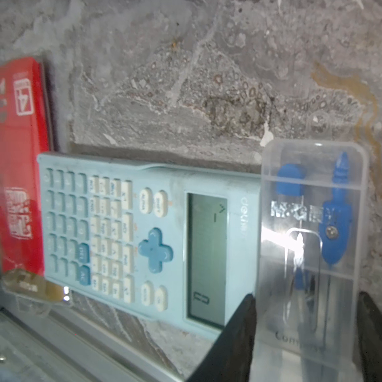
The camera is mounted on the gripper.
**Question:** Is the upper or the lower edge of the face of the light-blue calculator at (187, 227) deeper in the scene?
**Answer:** Lower.

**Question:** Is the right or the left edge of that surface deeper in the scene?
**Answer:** Left.

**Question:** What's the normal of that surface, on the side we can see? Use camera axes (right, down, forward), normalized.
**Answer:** (-0.71, 0.12, -0.70)

